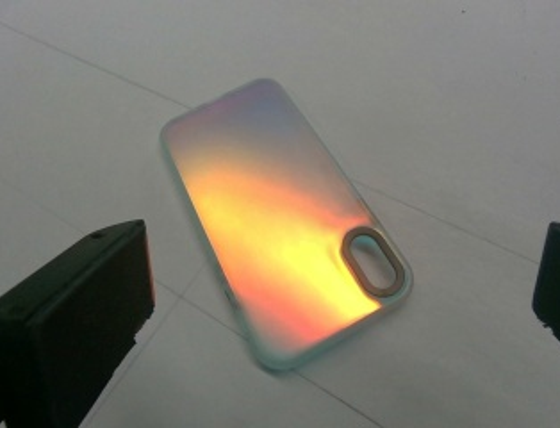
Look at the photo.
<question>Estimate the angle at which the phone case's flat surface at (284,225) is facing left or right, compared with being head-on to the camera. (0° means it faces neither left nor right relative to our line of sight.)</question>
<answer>Left by 8 deg</answer>
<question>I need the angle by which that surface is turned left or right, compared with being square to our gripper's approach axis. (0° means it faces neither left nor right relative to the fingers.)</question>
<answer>Left by 6 deg</answer>
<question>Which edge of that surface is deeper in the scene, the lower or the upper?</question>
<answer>The upper edge</answer>
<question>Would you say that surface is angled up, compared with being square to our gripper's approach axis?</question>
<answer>Yes</answer>
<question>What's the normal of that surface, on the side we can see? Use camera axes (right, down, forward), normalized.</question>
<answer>(-0.13, -0.46, -0.88)</answer>
